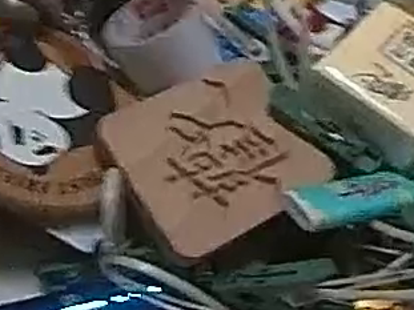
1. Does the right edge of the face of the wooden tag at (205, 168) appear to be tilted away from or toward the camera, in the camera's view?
away
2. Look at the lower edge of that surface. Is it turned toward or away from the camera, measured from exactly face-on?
toward
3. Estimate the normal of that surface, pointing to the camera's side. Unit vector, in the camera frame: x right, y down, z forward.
(0.25, -0.38, -0.89)
